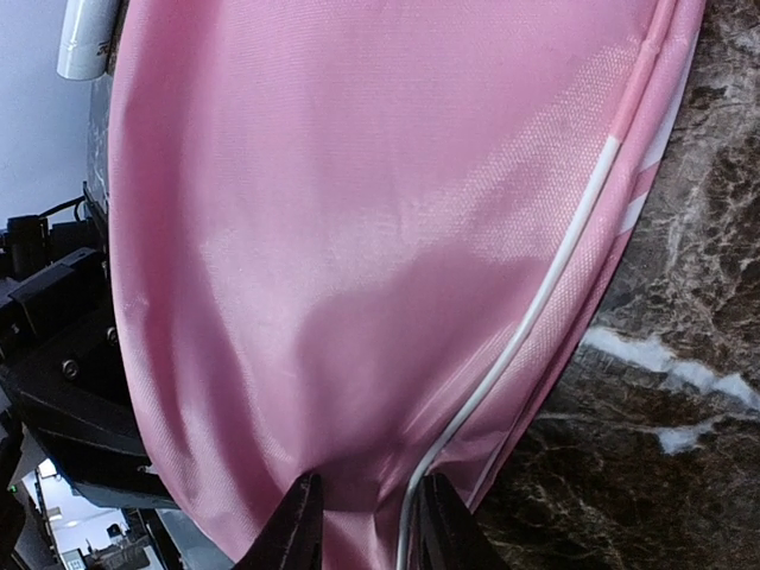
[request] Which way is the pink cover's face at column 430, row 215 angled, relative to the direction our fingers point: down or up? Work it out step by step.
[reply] Normal (right, down, forward): (-0.44, 0.19, -0.88)
Fingers: (-0.02, -0.43, 0.90)
Result: Up.
